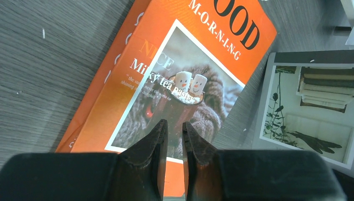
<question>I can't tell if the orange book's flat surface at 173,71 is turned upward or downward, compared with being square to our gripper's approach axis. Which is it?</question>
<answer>upward</answer>
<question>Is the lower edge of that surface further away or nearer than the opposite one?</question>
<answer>further away</answer>
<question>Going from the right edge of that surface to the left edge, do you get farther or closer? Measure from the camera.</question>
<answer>closer</answer>
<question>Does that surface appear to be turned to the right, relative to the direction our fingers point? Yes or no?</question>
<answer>yes</answer>
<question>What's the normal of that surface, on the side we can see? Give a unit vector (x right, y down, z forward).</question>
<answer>[0.58, 0.35, -0.74]</answer>
